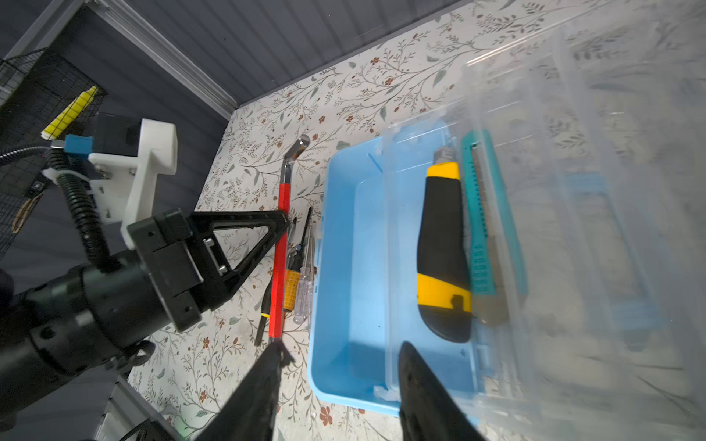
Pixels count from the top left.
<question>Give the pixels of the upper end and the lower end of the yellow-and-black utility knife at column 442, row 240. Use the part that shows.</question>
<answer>column 440, row 147 and column 444, row 340</answer>
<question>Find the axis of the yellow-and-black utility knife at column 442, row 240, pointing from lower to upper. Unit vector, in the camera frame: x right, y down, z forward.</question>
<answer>(0.13, -0.90, 0.40)</answer>
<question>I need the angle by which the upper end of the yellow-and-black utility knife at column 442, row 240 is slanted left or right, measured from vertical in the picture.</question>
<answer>1 degree left</answer>
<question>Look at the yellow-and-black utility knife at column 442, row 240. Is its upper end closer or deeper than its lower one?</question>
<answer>deeper</answer>
